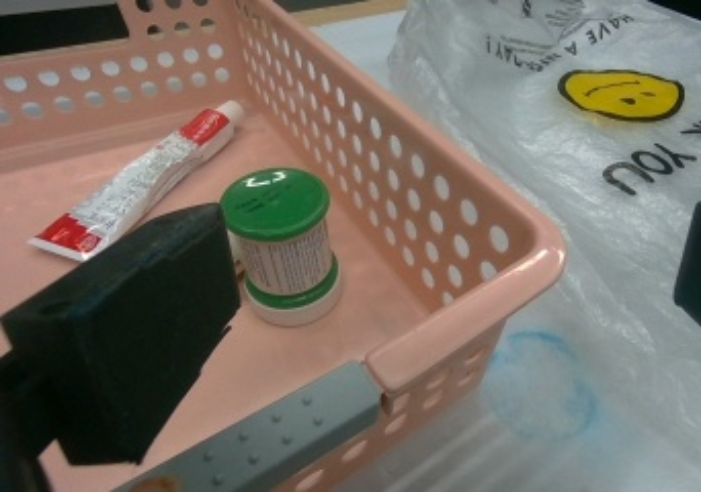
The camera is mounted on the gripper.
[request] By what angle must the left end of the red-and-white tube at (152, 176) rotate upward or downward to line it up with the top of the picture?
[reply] Turn it up by 39 degrees
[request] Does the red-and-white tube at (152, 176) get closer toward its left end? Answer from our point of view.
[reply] Yes
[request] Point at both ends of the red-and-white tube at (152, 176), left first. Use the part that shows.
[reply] (52, 258) and (239, 105)
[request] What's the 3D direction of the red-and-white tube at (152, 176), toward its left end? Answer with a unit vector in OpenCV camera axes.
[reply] x=-0.44, y=0.70, z=-0.57
